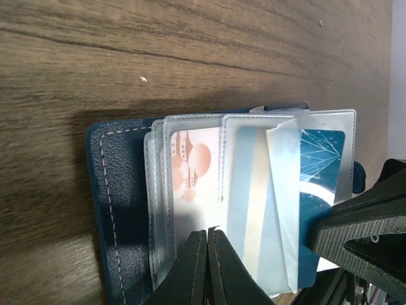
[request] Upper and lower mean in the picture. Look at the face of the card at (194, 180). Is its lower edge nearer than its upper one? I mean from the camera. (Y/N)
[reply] N
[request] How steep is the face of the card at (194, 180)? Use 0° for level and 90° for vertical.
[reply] 7 degrees
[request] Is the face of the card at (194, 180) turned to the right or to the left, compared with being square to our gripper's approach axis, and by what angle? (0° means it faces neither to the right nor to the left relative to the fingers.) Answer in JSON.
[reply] {"direction": "right", "degrees": 42}
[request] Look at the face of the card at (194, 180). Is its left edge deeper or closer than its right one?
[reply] Closer
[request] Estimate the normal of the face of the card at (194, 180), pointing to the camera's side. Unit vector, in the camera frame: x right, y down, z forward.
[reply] x=0.64, y=0.10, z=-0.77
